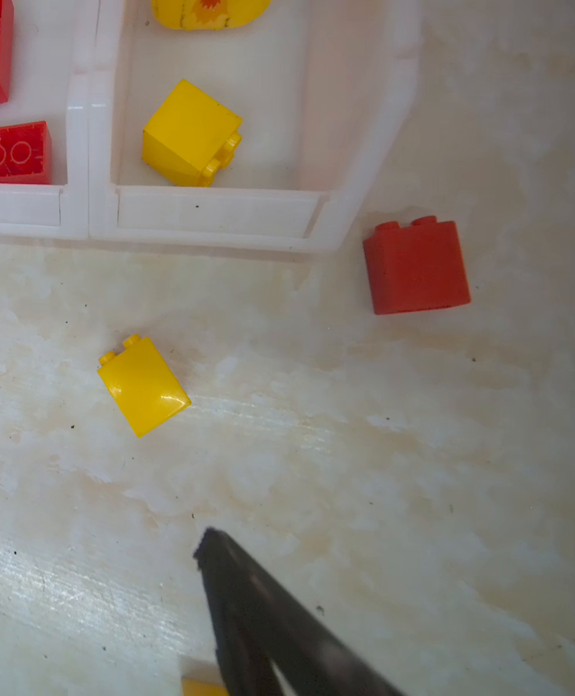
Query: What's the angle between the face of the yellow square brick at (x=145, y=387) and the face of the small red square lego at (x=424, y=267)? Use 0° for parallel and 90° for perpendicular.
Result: 0 deg
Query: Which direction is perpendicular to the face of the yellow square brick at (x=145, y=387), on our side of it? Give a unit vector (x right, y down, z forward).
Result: (0.31, -0.08, -0.95)
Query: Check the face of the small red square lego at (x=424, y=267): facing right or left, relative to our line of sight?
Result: right
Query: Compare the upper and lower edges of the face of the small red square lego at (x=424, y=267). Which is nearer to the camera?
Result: lower
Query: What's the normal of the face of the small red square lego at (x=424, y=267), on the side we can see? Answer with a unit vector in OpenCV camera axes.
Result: (0.30, -0.07, -0.95)
